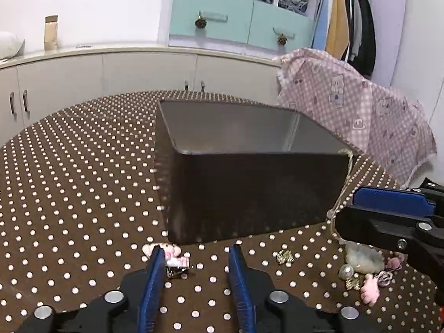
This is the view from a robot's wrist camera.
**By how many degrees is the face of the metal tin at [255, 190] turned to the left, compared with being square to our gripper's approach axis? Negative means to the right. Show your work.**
Normal (right, down, forward): x=0.32, y=0.53, z=-0.78
Fingers: x=-0.11, y=-0.16, z=0.98
Result: -15

